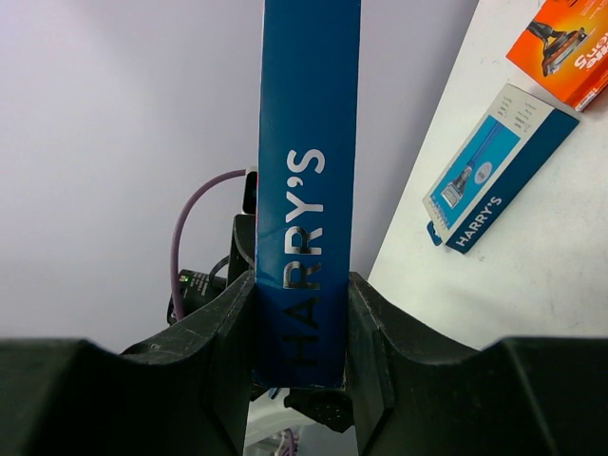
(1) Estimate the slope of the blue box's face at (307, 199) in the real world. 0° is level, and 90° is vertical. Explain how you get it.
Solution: Normal (right, down, forward): x=0.00, y=0.02, z=-1.00
Up: x=-0.91, y=-0.36, z=-0.21
Result: 79 deg
